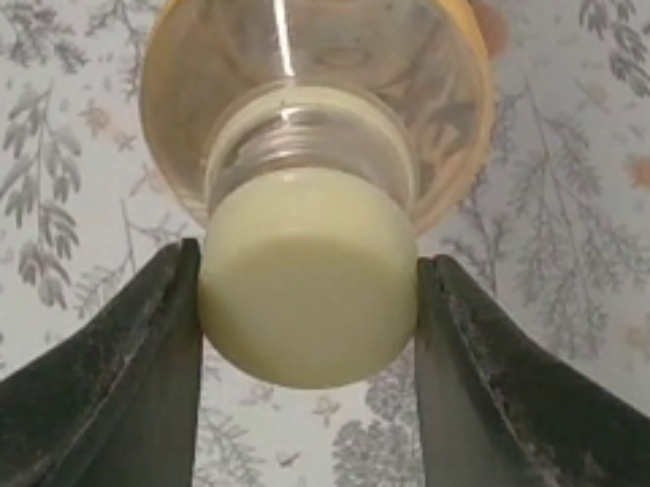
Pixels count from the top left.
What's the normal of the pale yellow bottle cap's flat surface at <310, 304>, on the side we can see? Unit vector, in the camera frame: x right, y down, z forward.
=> x=0.04, y=0.51, z=-0.86
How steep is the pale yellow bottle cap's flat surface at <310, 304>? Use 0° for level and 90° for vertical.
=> 55 deg
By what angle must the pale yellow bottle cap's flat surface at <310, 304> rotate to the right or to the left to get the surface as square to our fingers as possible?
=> Turn it left by 3 deg
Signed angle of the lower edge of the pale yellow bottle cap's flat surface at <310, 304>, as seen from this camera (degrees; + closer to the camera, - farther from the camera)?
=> -34
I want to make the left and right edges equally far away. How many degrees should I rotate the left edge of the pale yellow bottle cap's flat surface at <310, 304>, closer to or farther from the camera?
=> Turn it farther from the camera by 2 deg
